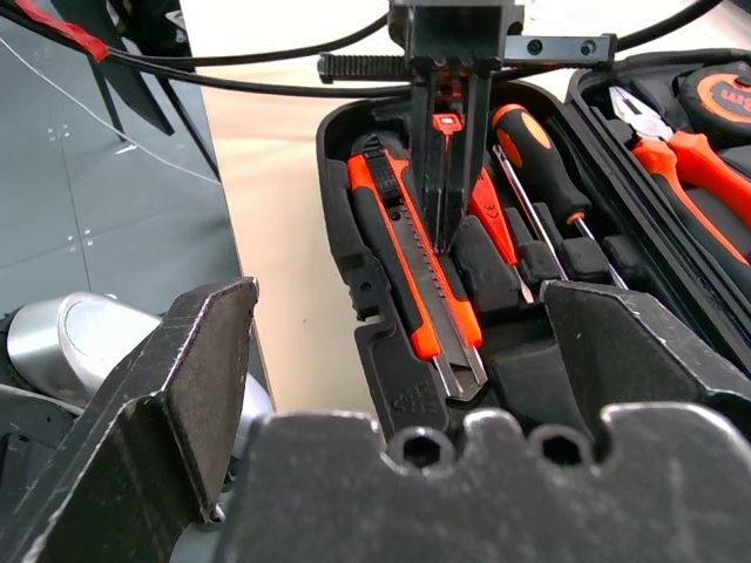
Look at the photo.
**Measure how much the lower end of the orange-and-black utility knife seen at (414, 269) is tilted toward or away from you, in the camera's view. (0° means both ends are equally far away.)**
toward by 33 degrees

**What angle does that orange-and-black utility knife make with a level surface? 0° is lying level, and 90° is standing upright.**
1 degree

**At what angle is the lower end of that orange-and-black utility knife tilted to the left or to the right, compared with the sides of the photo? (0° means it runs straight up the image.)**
right by 25 degrees

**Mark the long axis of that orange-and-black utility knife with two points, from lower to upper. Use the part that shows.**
(475, 397) and (354, 142)

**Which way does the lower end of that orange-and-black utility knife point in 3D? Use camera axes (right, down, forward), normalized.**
(0.33, 0.80, -0.50)

